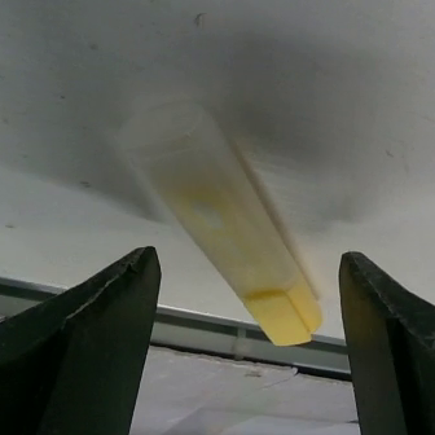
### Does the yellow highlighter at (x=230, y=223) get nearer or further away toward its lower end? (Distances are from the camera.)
further away

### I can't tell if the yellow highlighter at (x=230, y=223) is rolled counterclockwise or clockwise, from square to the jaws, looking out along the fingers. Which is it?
counterclockwise

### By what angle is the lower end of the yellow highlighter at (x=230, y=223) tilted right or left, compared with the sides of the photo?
right by 32 degrees

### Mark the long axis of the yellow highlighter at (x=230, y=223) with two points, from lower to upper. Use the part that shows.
(x=306, y=342) and (x=155, y=104)

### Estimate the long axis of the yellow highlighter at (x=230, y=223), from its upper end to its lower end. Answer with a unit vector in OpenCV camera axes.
(0.40, 0.61, 0.68)

